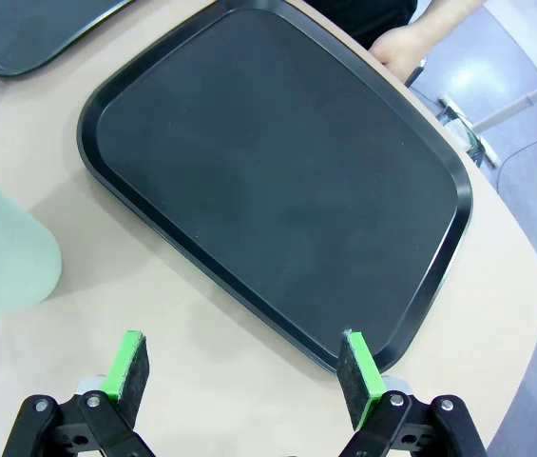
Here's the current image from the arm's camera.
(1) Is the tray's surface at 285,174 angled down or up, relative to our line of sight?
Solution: up
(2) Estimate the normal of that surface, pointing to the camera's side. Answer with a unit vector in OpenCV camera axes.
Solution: x=0.28, y=-0.17, z=-0.95
